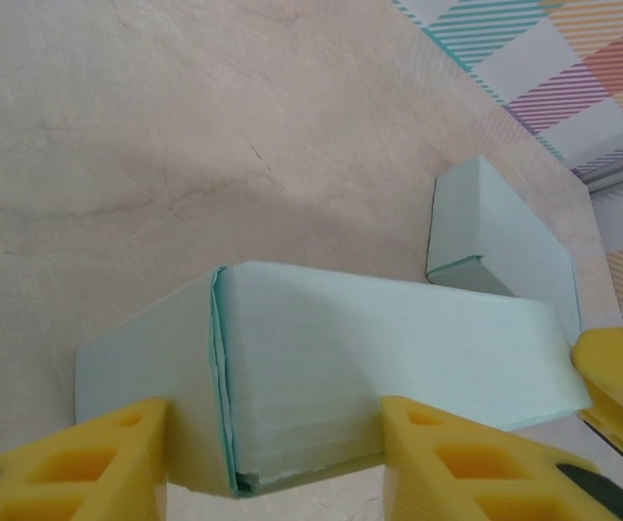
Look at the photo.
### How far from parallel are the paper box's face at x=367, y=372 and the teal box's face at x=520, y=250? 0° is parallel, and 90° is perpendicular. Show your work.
Normal (right, down, forward): x=0.65, y=-0.35, z=-0.68
Other normal: x=0.65, y=-0.29, z=-0.70
Result: 4°

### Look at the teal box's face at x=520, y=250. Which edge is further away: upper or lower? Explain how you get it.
Normal (right, down, forward): x=0.65, y=-0.29, z=-0.70
Result: upper

